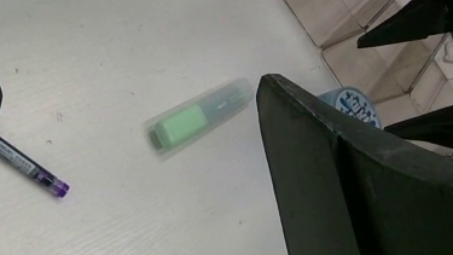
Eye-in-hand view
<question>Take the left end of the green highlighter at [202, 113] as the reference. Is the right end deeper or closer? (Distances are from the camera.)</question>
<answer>Deeper.</answer>
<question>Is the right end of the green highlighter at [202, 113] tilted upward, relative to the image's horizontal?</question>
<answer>Yes.</answer>
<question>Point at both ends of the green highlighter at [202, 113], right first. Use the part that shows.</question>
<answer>[252, 88] and [152, 139]</answer>
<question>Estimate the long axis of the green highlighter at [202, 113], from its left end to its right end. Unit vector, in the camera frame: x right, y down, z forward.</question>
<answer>x=0.58, y=-0.34, z=0.74</answer>
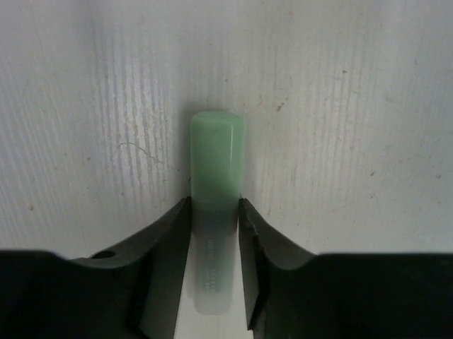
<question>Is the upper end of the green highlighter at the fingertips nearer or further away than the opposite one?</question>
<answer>Nearer.</answer>
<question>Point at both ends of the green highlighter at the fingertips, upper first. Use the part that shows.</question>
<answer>[218, 111] and [212, 314]</answer>
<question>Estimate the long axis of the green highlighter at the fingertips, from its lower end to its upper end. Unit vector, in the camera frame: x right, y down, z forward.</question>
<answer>x=0.04, y=-0.93, z=-0.35</answer>
